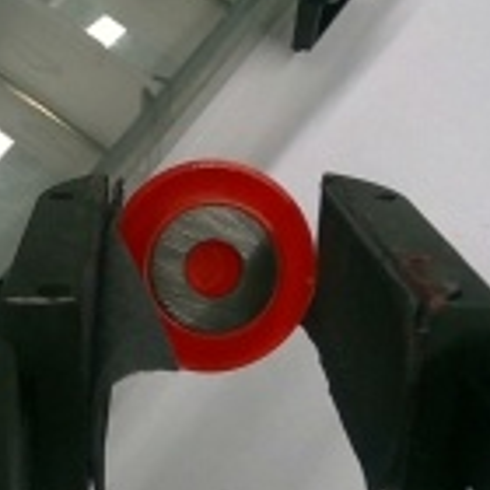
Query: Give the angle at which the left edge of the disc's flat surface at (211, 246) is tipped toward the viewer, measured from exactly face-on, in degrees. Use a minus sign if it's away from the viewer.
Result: 7
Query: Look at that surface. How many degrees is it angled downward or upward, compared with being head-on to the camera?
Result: 3° down.
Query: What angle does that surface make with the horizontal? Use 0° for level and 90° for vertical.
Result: 19°.
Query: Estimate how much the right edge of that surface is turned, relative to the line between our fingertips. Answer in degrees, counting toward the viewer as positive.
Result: -1
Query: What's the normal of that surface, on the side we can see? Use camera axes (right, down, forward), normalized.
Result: [0.16, 0.05, -0.99]
